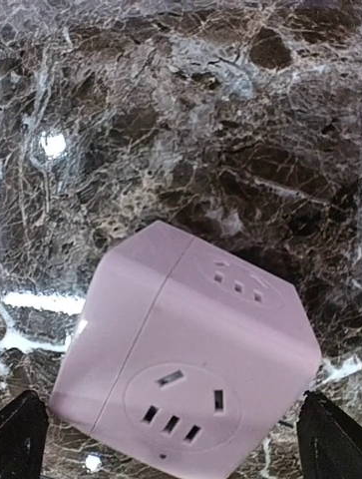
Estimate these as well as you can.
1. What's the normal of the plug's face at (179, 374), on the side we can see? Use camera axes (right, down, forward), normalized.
[-0.10, 0.13, -0.99]
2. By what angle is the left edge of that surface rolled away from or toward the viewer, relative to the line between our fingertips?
7° away
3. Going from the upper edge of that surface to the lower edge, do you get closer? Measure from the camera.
no
